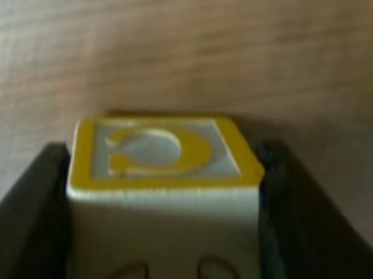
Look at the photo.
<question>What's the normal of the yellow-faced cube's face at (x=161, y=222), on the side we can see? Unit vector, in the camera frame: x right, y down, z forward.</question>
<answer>(0.08, 0.38, -0.92)</answer>
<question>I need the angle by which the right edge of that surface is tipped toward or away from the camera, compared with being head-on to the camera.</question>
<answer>away from the camera by 2°</answer>
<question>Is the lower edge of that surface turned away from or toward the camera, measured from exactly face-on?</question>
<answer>away from the camera</answer>
